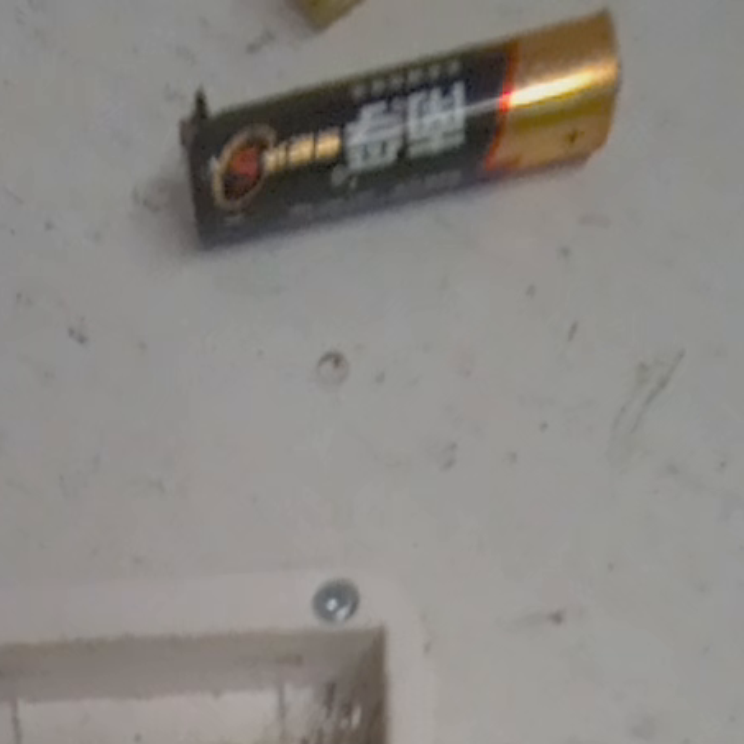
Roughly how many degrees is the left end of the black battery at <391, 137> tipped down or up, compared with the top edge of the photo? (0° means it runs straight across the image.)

13 degrees down

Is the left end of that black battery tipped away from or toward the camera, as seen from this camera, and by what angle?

6 degrees toward

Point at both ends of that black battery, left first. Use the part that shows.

<187, 185> and <617, 84>

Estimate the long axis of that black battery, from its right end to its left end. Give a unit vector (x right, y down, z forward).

[-0.99, 0.12, -0.09]

